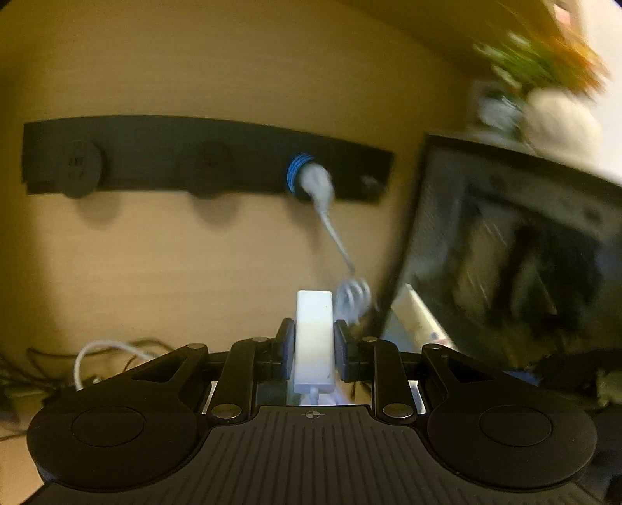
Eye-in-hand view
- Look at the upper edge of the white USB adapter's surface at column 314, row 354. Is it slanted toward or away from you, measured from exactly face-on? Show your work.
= Normal (right, down, forward): x=-0.01, y=-0.66, z=-0.75
Result: Away from me.
